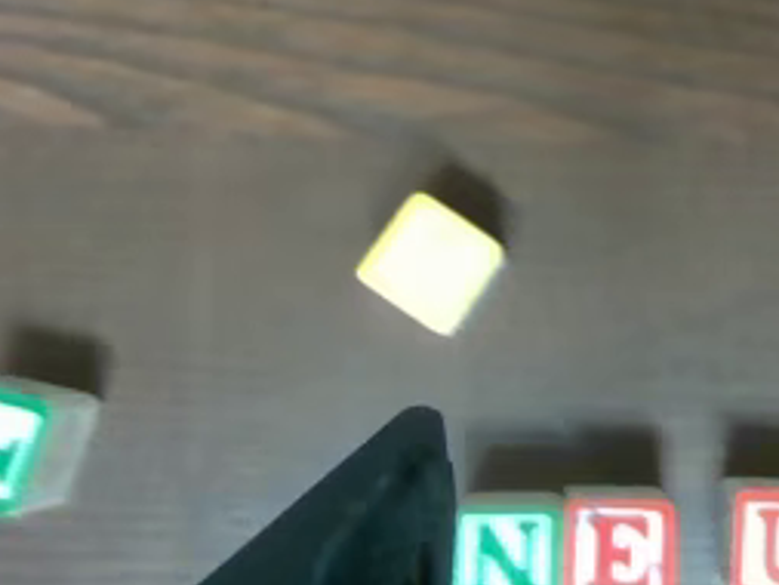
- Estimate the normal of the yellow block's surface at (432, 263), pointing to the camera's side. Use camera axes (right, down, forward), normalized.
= [-0.16, -0.02, -0.99]
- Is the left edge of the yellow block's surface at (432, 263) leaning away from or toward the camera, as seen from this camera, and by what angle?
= 7° away
